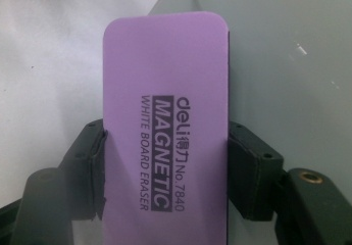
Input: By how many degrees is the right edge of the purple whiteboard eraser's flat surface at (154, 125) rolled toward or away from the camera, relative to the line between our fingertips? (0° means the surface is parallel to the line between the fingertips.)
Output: toward by 8 deg
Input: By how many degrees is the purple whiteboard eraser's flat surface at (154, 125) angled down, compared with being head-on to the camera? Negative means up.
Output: 8
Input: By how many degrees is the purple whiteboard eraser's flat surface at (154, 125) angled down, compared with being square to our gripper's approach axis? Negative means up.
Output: -11
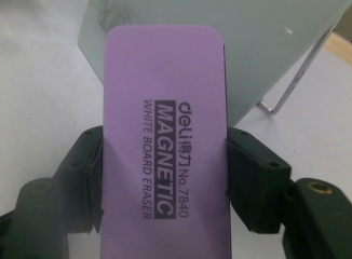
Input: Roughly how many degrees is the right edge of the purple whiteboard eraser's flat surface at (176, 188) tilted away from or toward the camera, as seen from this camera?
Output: away by 7 deg
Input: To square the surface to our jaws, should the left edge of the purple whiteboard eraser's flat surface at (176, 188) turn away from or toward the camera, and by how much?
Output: turn it toward the camera by 1 deg
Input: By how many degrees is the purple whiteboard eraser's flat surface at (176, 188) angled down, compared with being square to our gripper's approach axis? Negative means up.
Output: -21
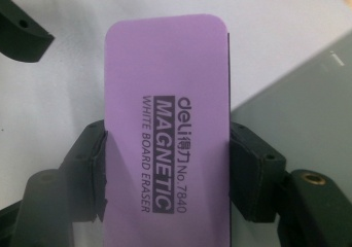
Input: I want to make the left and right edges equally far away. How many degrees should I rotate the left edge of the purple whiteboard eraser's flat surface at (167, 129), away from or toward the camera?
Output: turn it toward the camera by 4 deg
